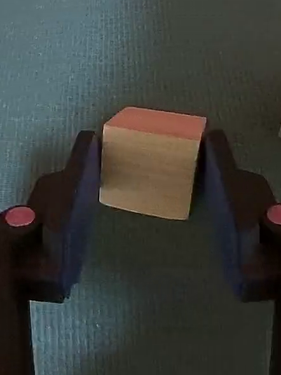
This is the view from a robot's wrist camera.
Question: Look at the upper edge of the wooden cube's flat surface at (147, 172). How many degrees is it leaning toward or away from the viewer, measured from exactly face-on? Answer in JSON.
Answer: {"direction": "toward", "degrees": 28}

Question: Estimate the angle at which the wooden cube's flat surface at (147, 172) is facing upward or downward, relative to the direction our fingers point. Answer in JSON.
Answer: {"direction": "up", "degrees": 6}

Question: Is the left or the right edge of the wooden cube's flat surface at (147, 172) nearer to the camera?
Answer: right

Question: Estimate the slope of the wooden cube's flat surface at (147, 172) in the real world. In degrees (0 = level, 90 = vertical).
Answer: 49 degrees

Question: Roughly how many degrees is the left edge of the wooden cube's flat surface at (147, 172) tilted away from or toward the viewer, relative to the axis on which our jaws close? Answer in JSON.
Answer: {"direction": "away", "degrees": 14}

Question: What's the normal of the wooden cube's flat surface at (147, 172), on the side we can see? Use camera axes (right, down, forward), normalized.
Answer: x=-0.26, y=0.49, z=-0.83

